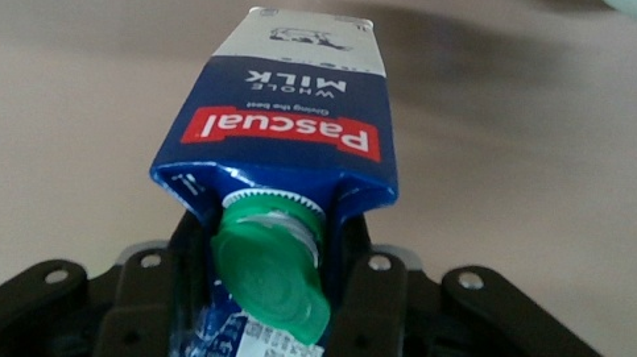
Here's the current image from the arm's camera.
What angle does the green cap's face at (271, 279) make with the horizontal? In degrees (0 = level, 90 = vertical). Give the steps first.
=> Normal (right, down, forward): (-0.31, 0.40, -0.86)
Up: (0.01, 0.58, -0.82)
Result: 21 degrees
